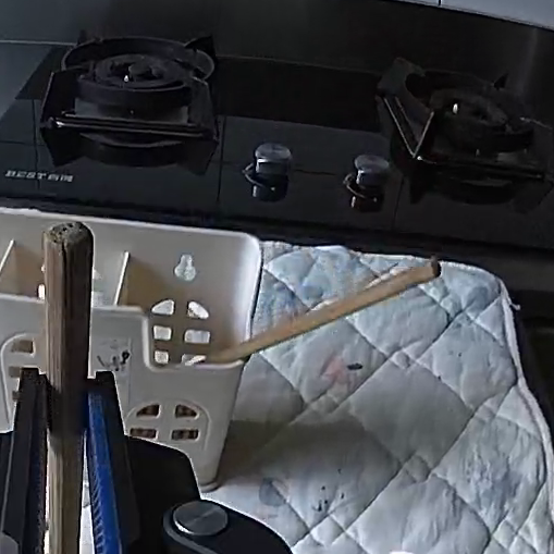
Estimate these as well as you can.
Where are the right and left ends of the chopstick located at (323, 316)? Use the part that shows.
(438, 263) and (204, 364)
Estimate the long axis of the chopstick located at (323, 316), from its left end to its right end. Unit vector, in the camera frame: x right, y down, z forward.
x=0.65, y=-0.33, z=-0.68
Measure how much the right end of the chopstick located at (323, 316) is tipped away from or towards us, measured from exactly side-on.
towards us by 43°
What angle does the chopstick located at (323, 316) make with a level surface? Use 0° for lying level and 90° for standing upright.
51°
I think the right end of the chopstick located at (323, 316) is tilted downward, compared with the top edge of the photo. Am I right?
no
